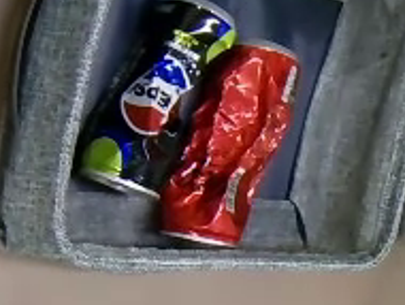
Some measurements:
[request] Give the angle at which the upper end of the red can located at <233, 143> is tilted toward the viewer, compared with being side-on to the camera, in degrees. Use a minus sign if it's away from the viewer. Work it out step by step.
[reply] Ends: upper <275, 45>; lower <196, 243>
Axis, lower to upper (right, down, forward): [0.34, -0.94, 0.11]
Result: -8
